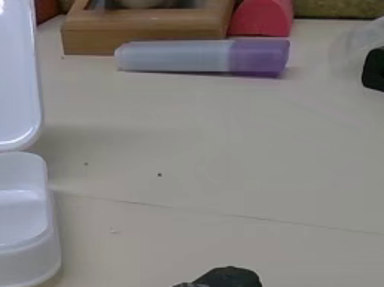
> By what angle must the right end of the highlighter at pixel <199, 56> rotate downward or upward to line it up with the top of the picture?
0 degrees
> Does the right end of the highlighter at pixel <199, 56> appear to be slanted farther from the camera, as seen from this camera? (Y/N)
N
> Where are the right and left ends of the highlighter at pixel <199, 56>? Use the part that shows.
<287, 57> and <115, 56>
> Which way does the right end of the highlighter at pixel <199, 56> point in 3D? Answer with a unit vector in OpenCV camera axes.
x=0.97, y=0.08, z=-0.21
